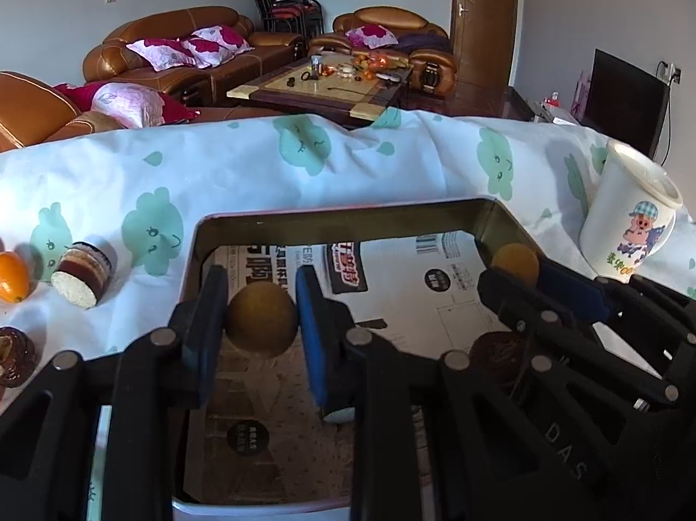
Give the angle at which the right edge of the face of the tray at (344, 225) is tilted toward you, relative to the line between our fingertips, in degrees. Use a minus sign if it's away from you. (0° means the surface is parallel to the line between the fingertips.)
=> -2
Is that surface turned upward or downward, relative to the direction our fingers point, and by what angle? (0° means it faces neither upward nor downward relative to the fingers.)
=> Downward by 25°.
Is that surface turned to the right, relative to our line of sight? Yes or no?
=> Yes.
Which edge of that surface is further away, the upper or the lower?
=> The lower edge.
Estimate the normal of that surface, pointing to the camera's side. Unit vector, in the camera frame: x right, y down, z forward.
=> [0.22, 0.79, -0.57]
